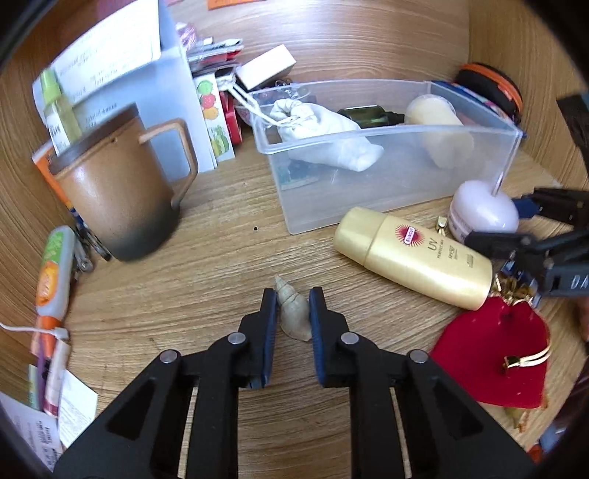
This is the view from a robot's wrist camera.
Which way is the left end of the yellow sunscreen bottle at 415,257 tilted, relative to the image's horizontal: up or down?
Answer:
Up
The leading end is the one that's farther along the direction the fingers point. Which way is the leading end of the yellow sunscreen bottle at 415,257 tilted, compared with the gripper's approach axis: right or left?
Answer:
Left
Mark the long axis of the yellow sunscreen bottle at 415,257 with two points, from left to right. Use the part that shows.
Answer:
337,224 and 489,291
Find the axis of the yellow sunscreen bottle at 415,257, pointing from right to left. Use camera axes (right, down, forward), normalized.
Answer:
x=-0.80, y=-0.37, z=0.48
